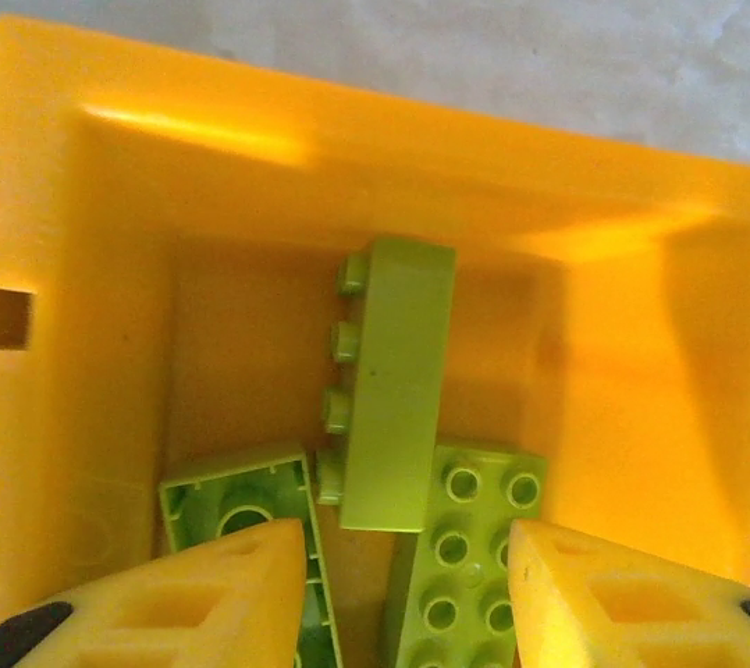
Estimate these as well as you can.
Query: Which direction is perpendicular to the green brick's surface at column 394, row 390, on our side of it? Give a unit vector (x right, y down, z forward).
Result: x=0.18, y=0.02, z=-0.98
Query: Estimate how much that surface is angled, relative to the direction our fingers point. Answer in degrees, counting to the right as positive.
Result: 15
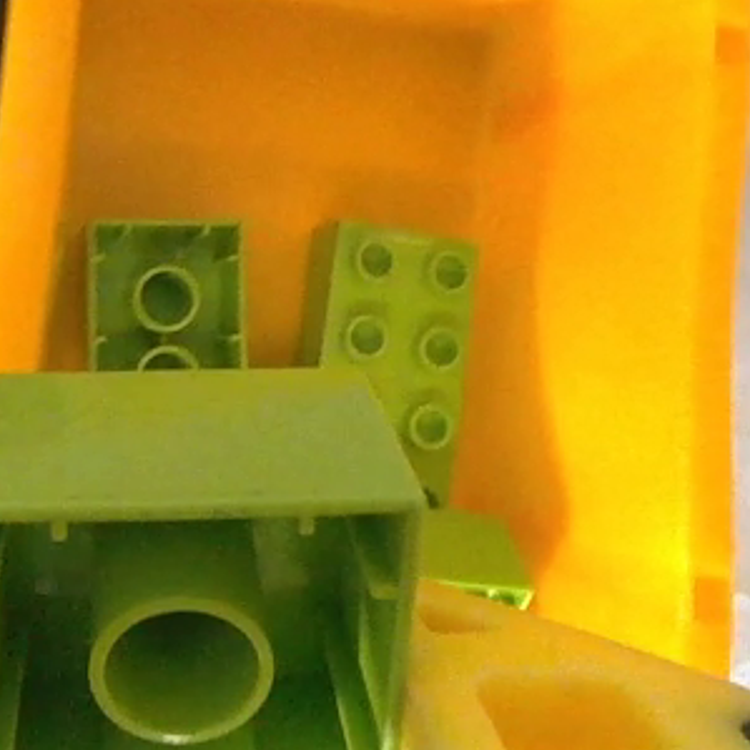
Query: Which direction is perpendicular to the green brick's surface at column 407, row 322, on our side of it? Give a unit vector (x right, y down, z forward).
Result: x=0.25, y=0.07, z=-0.97
